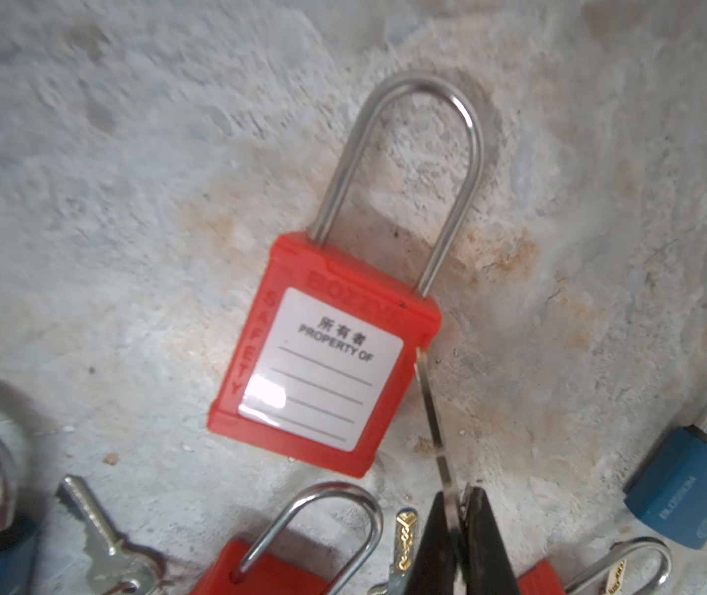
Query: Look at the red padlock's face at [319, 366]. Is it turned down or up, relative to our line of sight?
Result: Down.
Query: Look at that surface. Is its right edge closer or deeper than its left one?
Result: Closer.
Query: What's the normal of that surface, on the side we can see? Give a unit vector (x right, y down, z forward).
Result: x=-0.10, y=0.23, z=-0.97
